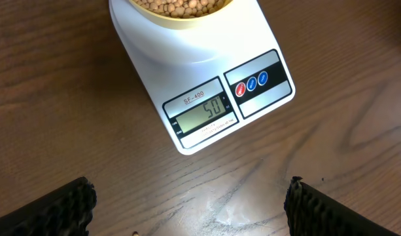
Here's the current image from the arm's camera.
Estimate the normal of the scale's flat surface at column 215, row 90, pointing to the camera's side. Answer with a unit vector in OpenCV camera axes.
x=0.21, y=0.05, z=-0.98
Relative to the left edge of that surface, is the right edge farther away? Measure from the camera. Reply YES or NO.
YES
